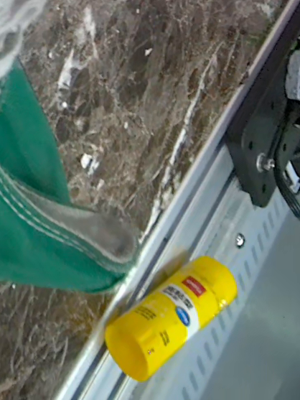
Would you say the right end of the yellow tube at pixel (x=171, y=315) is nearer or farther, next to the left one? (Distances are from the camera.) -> farther
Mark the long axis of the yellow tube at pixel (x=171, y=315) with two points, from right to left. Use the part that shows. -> (x=223, y=264) and (x=119, y=366)
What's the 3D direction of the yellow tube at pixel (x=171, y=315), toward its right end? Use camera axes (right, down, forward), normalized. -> x=0.52, y=-0.40, z=0.76
